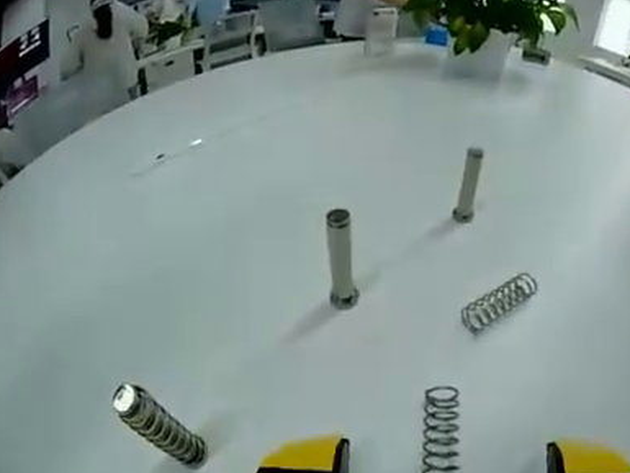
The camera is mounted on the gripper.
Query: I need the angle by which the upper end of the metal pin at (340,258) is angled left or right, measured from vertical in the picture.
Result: 5 degrees left.
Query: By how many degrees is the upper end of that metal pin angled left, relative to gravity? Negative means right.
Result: 0
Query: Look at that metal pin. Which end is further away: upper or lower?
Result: Lower.
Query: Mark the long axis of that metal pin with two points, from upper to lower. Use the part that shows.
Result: (336,208) and (345,308)
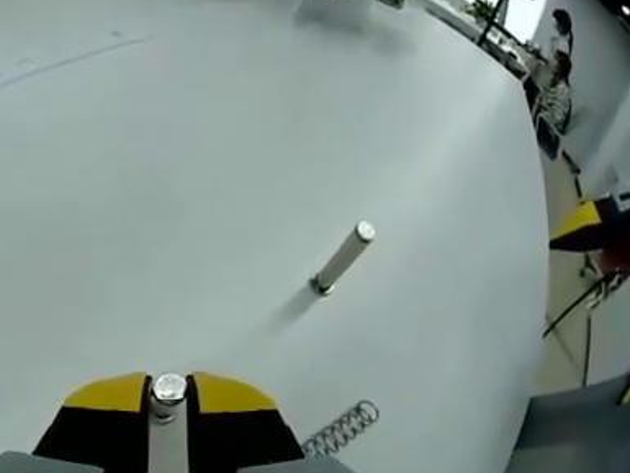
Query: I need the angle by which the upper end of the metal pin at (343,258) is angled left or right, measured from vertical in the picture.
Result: 40 degrees right.
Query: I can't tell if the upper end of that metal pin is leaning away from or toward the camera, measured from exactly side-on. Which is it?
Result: Toward.
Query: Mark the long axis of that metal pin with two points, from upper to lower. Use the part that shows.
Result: (370,225) and (315,291)
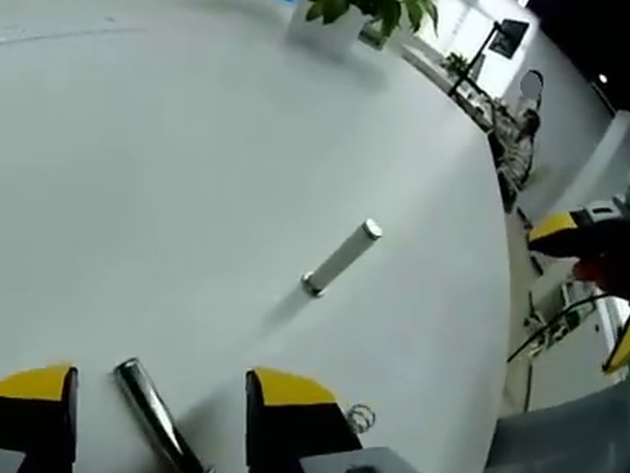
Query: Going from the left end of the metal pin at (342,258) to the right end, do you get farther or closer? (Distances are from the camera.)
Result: Closer.
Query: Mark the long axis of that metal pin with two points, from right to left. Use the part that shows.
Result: (377,224) and (306,291)
